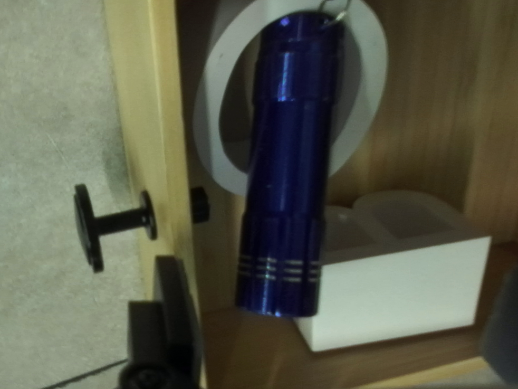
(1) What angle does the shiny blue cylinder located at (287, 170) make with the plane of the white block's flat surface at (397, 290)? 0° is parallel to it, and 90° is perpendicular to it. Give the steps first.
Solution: Ends: lower (273, 315); upper (302, 12)
Axis, upper to lower (right, down, forward): [-0.07, 1.00, -0.01]
Other normal: [0.28, 0.38, -0.88]
Result: 21°
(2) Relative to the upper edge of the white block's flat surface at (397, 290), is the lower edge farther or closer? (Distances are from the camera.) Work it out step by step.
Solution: Normal (right, down, forward): [0.28, 0.38, -0.88]
Result: Farther
